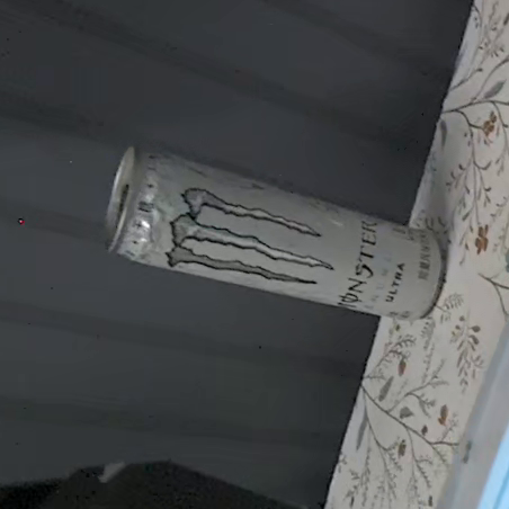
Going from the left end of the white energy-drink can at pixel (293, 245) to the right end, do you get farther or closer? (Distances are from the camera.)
Farther.
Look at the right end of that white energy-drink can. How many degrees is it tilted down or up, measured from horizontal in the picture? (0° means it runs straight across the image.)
Down by 16 degrees.
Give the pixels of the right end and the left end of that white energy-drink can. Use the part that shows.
(439, 287) and (111, 193)
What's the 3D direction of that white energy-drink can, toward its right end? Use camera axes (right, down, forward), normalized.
x=0.95, y=0.25, z=0.19
